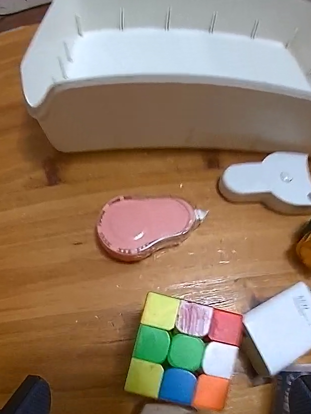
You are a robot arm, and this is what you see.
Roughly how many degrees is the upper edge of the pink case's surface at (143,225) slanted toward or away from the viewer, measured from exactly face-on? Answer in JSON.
{"direction": "away", "degrees": 23}
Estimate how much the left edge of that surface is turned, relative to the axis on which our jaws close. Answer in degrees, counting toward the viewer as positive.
5
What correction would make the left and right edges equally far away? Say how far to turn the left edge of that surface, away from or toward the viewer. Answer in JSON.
{"turn": "away", "degrees": 2}
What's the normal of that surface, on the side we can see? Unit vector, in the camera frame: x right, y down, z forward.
[0.07, -0.44, -0.89]
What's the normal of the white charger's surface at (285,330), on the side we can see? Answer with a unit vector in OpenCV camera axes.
[0.05, -0.46, -0.89]
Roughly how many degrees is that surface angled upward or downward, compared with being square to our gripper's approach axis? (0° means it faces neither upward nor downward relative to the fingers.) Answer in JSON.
{"direction": "up", "degrees": 27}
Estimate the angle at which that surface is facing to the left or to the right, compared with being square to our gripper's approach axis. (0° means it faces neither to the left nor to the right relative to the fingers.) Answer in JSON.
{"direction": "right", "degrees": 4}
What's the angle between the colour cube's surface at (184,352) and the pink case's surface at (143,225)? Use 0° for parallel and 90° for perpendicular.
2°
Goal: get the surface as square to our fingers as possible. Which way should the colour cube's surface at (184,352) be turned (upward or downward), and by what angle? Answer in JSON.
{"turn": "down", "degrees": 28}
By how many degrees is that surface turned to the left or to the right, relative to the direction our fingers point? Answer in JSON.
{"direction": "right", "degrees": 5}
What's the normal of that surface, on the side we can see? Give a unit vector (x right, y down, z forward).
[0.05, -0.47, -0.88]
